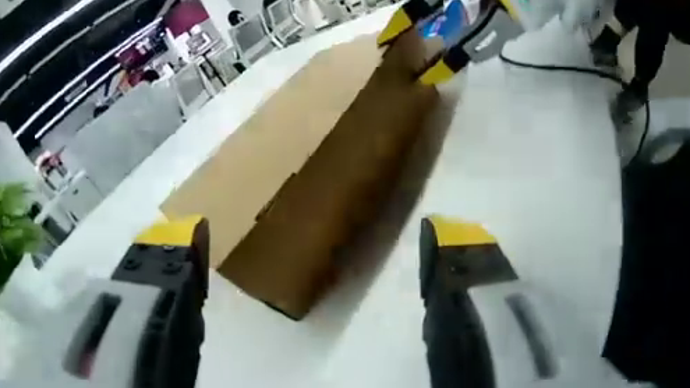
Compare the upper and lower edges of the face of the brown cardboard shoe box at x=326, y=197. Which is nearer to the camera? upper
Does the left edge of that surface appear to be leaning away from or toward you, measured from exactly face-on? toward
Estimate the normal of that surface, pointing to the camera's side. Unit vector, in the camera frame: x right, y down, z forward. (0.76, 0.20, -0.62)
